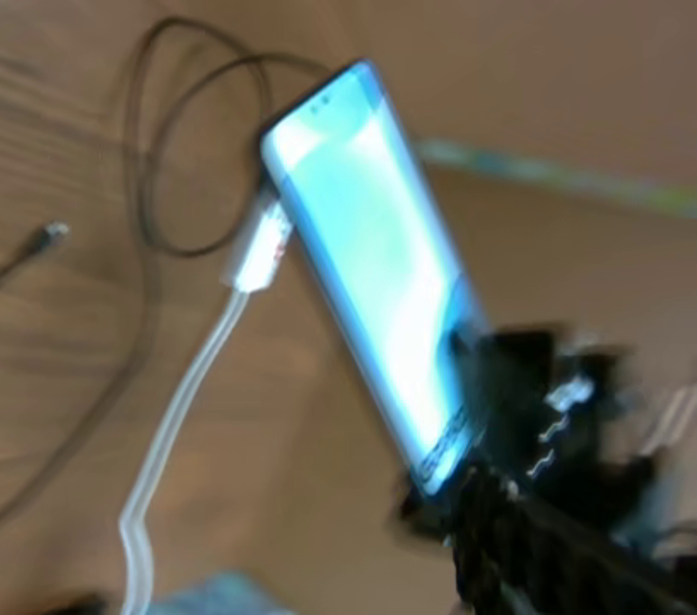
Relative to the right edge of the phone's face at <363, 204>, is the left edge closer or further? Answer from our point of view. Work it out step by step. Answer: Normal (right, down, forward): [0.78, -0.11, -0.62]
Result: closer
